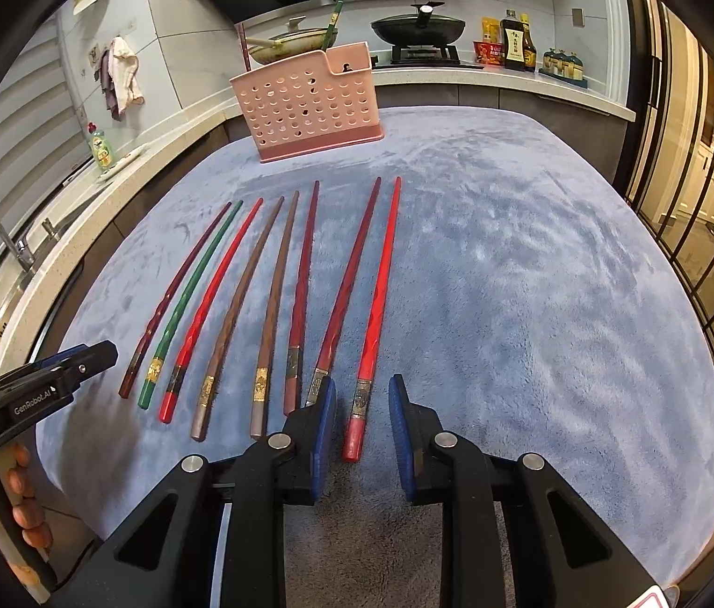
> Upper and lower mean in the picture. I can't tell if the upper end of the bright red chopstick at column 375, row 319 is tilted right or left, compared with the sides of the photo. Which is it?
right
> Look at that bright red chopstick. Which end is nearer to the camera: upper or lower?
lower
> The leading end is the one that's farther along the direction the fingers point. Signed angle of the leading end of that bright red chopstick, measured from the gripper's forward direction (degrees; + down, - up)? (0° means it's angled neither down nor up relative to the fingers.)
-40
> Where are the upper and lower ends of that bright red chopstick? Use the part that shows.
column 399, row 177 and column 350, row 462
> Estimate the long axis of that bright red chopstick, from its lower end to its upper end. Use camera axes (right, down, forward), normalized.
x=0.18, y=-0.78, z=0.60
